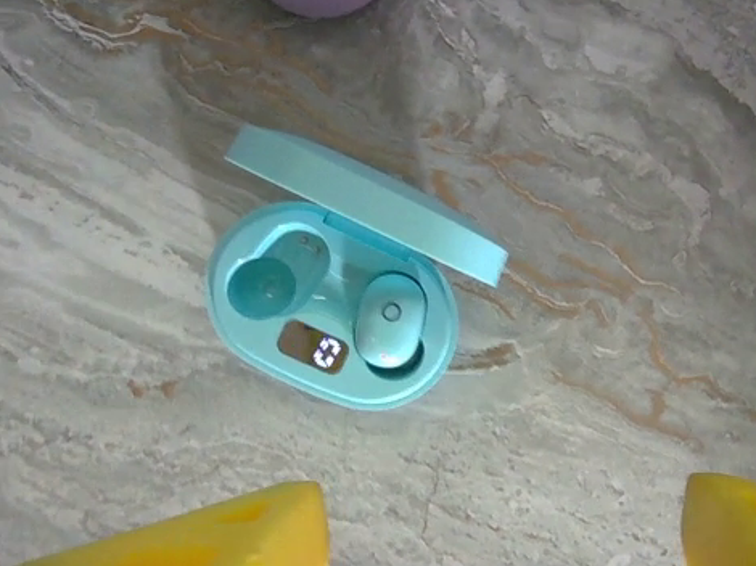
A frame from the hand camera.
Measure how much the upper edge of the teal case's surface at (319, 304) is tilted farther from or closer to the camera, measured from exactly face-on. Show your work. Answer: Normal (right, down, forward): (-0.09, 0.04, -1.00)
Result: 4° closer to the camera
